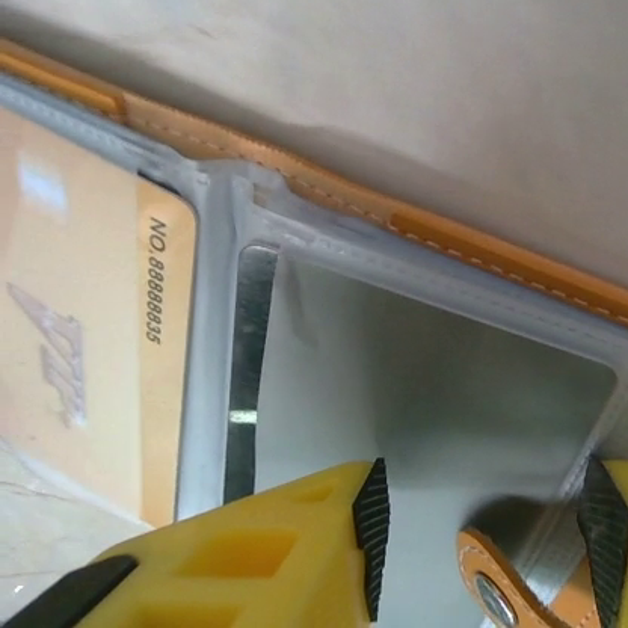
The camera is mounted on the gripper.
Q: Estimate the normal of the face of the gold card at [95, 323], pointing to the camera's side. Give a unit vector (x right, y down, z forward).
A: [-0.53, 0.48, -0.70]
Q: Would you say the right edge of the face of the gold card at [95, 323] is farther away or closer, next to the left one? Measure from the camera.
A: closer
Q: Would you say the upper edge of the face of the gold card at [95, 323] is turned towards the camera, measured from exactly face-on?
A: yes
